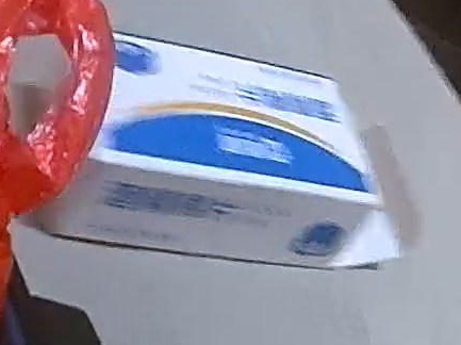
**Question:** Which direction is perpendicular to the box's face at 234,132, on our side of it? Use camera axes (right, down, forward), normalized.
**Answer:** [0.49, -0.61, -0.63]

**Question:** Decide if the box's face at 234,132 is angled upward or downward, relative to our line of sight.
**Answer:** upward

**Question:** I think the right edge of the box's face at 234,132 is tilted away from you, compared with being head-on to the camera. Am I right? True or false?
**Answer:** true

